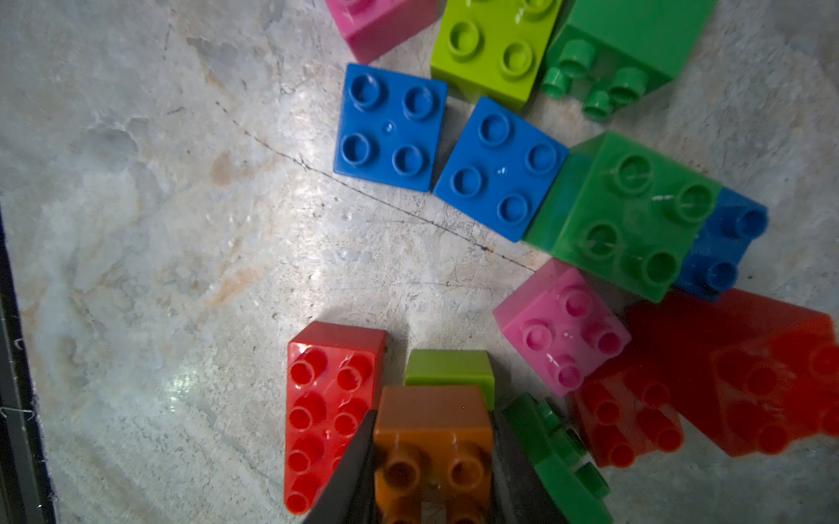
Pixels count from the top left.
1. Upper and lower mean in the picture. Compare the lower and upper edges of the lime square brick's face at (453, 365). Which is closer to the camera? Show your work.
Normal (right, down, forward): [0.00, -0.98, -0.18]
Result: lower
